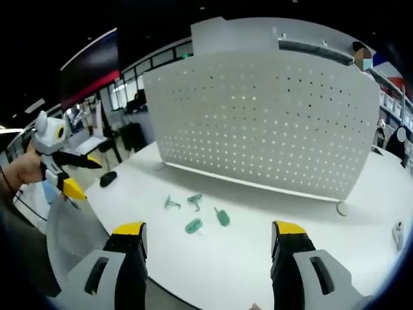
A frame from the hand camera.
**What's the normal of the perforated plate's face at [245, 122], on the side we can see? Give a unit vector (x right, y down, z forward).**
x=-0.47, y=0.48, z=-0.74

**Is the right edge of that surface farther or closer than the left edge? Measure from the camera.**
Closer.

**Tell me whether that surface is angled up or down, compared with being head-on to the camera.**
Down.

